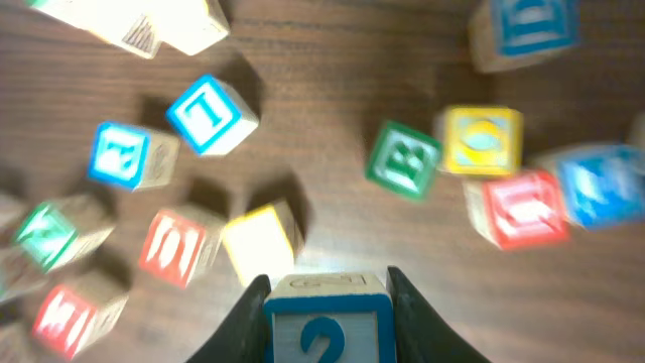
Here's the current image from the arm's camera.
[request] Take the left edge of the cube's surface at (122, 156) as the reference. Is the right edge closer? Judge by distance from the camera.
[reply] yes
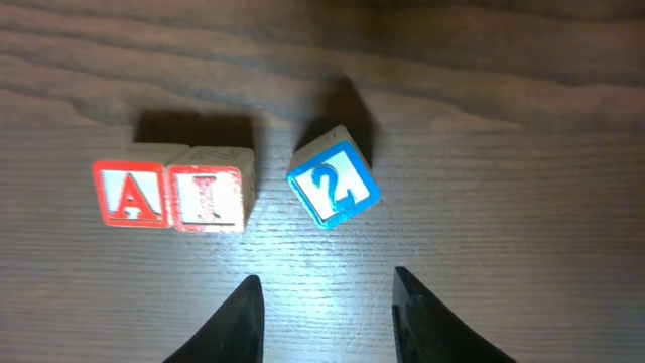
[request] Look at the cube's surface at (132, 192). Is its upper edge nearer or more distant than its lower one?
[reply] nearer
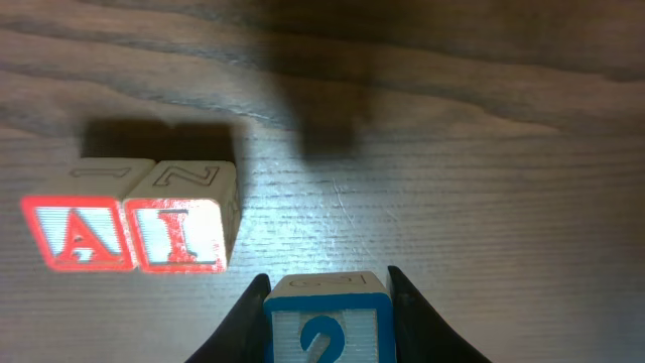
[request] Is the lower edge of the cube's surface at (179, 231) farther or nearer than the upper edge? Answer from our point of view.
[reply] farther
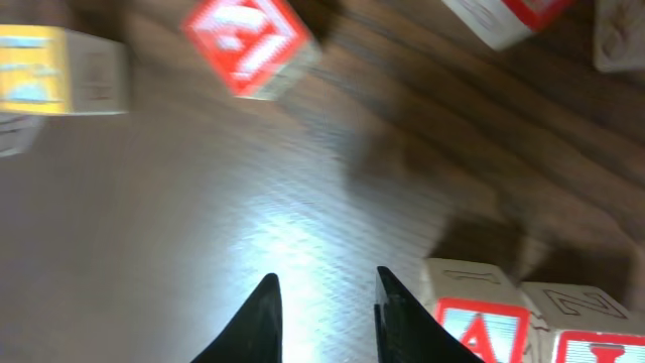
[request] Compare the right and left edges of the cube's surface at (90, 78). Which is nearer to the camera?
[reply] left
